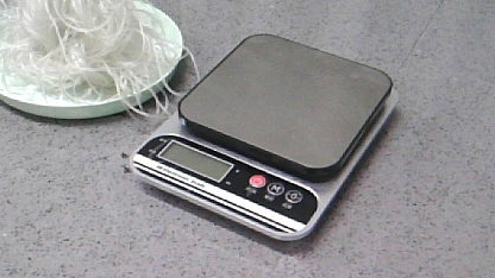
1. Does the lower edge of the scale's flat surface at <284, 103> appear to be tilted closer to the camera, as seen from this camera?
yes
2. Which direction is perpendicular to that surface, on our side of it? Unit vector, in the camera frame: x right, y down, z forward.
[0.04, -0.77, -0.64]
